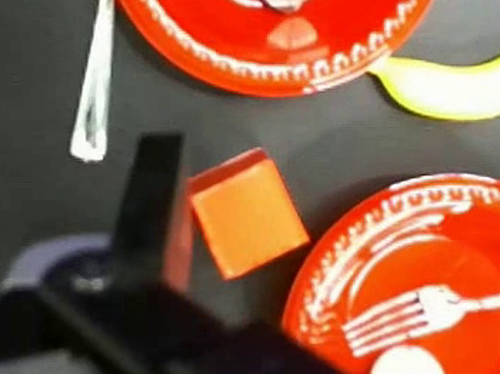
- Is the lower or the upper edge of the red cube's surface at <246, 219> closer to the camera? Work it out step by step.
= Normal (right, down, forward): x=0.11, y=0.19, z=-0.98
Result: upper
